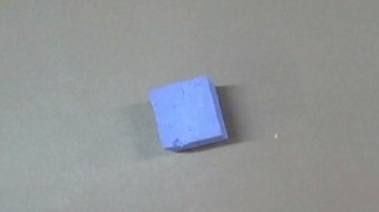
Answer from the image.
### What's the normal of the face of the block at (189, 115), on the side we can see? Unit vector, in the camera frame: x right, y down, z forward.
x=-0.17, y=-0.11, z=-0.98

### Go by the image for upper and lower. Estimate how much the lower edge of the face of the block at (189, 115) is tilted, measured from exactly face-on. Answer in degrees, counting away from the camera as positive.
-5

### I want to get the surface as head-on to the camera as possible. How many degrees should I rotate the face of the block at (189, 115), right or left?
Turn it 10° right

